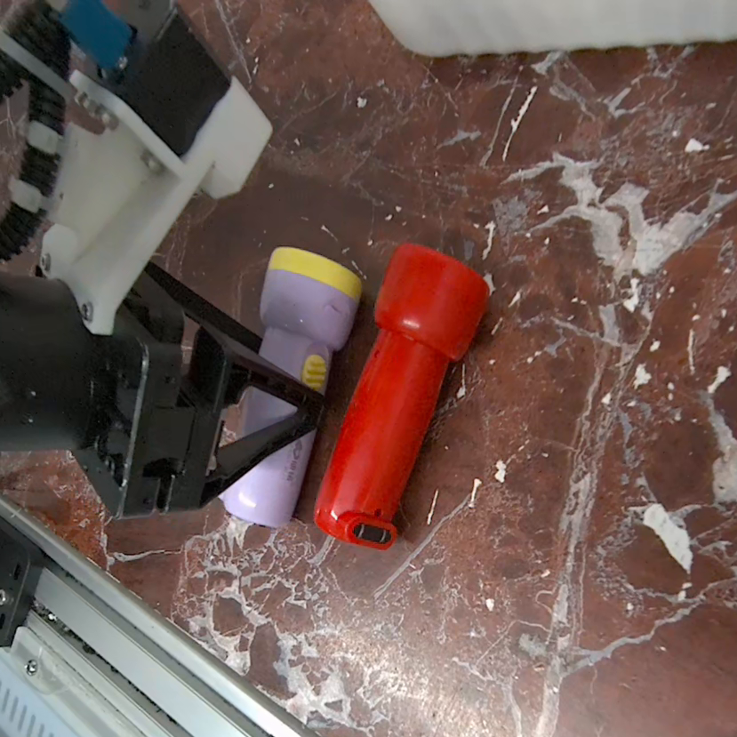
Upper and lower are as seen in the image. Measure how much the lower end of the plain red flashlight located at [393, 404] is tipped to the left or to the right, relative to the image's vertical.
left by 21 deg

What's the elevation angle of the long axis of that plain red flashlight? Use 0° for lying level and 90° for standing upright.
4 deg

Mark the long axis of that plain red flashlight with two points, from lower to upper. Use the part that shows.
[341, 539] and [449, 257]

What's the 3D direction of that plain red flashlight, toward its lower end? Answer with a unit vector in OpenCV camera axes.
(-0.38, 0.92, -0.02)

